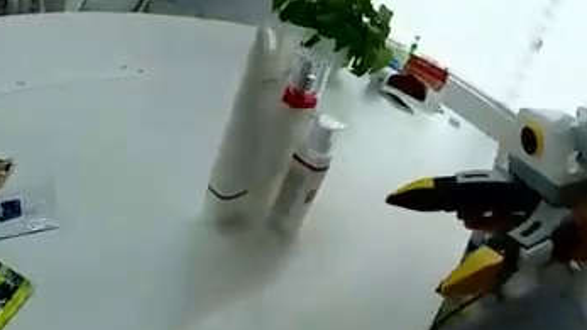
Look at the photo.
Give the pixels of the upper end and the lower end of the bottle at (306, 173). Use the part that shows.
(331, 116) and (280, 230)

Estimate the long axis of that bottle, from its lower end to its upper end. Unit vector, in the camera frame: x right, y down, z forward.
x=0.36, y=-0.84, z=-0.40

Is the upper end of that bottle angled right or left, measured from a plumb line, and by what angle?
1° left

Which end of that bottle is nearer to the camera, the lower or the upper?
upper

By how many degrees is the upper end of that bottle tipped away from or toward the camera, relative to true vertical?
2° away

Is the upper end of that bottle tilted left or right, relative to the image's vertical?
right

